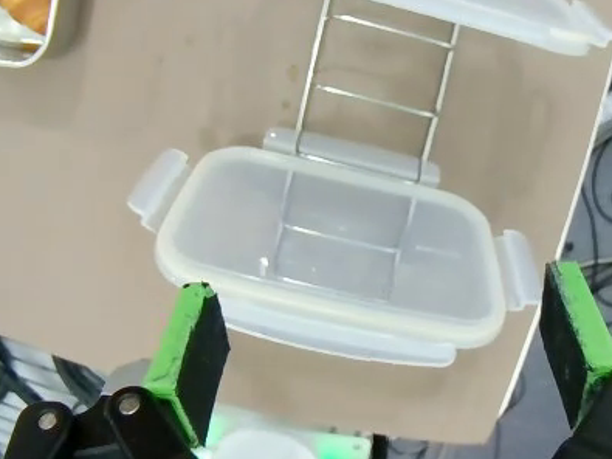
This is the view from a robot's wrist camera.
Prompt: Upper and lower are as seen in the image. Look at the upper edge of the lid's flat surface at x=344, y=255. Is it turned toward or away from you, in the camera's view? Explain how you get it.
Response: Normal (right, down, forward): [0.16, -0.82, -0.54]
Result: away

